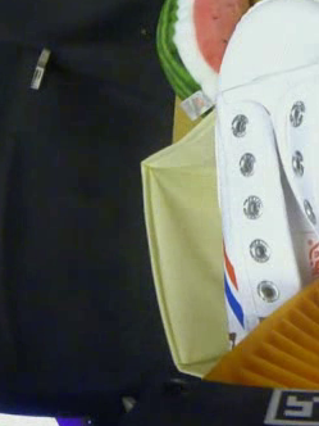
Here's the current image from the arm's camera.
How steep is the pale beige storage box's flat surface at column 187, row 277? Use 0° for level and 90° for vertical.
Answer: 88°
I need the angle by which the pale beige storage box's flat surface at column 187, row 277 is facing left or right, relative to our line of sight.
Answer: Right by 25°
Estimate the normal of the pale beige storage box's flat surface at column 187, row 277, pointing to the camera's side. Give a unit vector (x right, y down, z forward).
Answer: [0.37, -0.21, -0.90]
